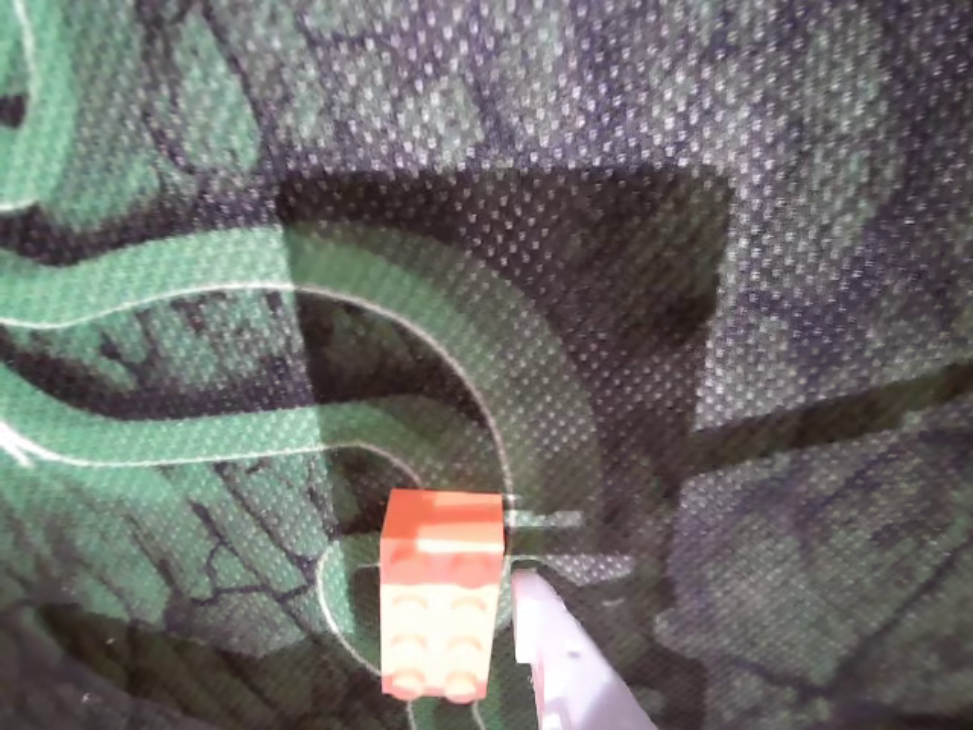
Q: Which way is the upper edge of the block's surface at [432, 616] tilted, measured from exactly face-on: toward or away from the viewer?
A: toward the viewer
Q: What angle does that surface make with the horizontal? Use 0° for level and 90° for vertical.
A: 6°
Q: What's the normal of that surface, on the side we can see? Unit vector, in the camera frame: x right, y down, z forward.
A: [0.02, 0.32, -0.95]
